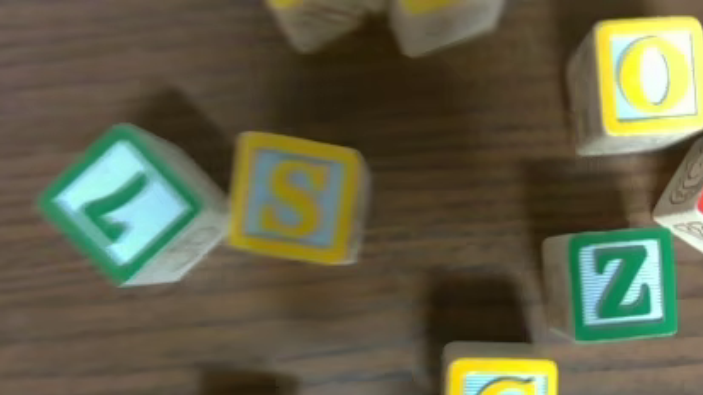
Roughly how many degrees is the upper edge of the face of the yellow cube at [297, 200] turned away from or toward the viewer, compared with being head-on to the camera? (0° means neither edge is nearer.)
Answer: Away by 6°
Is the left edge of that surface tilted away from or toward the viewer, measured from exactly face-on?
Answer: Away
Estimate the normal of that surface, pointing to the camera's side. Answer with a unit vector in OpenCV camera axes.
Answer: (-0.11, -0.11, -0.99)
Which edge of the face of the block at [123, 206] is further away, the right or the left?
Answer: Left
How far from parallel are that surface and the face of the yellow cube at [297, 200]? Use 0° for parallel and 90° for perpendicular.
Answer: 1°
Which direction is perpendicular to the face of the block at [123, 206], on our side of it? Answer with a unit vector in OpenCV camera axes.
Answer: (-0.13, -0.11, -0.99)
